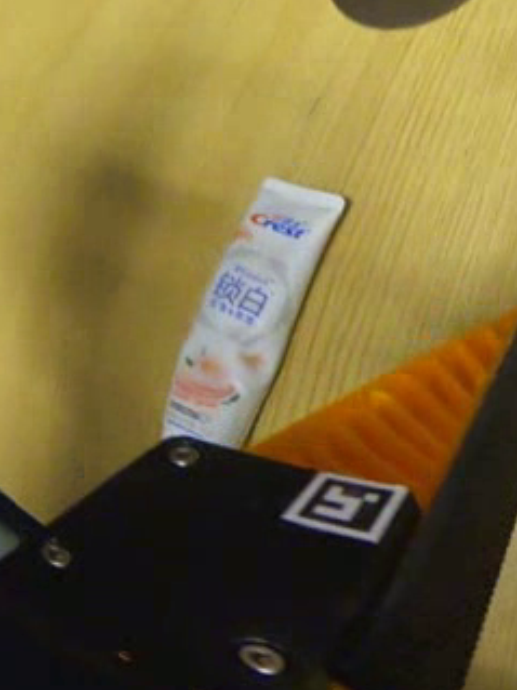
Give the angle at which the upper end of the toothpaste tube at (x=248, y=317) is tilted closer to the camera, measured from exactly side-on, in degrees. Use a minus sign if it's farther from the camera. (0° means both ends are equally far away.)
-3

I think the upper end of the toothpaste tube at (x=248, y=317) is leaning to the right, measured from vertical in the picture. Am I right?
yes

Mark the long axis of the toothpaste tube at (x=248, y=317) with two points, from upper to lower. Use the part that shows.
(x=311, y=181) and (x=200, y=453)

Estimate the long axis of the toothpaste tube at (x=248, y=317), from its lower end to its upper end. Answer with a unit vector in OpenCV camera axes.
(0.38, -0.93, 0.01)

